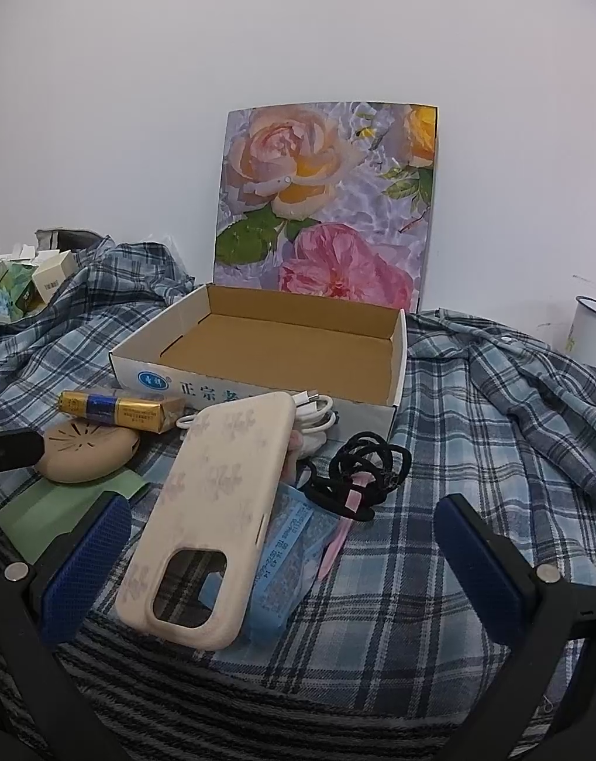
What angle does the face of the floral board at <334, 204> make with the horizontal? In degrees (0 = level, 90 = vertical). 78°
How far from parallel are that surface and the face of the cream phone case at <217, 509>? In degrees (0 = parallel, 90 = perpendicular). 66°
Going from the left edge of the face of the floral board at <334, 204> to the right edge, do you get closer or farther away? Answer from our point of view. Closer
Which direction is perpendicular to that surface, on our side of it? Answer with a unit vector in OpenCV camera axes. x=-0.38, y=0.29, z=-0.88
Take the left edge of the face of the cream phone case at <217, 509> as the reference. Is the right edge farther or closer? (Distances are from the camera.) Closer
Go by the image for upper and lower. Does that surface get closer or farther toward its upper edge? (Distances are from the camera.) Farther
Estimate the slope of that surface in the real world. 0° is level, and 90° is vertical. 24°
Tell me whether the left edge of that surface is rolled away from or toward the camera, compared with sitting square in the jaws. Away
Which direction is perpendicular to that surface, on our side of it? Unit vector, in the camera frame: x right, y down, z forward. x=-0.38, y=-0.75, z=-0.54
